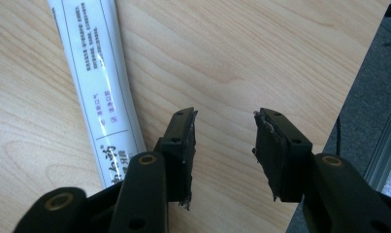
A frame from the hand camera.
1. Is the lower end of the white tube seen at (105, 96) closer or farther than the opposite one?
closer
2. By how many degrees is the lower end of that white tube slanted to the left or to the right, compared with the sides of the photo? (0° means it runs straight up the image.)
to the right by 15 degrees
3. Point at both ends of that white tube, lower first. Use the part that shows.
(127, 180) and (79, 0)
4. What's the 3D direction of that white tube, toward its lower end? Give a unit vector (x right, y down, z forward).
(0.33, 0.92, -0.21)
